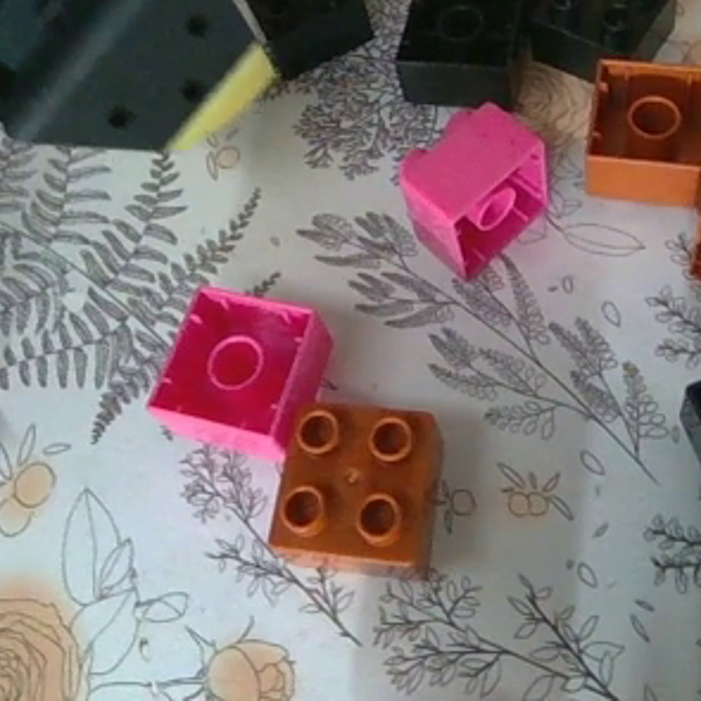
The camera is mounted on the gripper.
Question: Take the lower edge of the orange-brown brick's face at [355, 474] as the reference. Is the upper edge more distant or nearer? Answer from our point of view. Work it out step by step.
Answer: Normal (right, down, forward): (-0.18, -0.40, -0.90)
Result: More distant

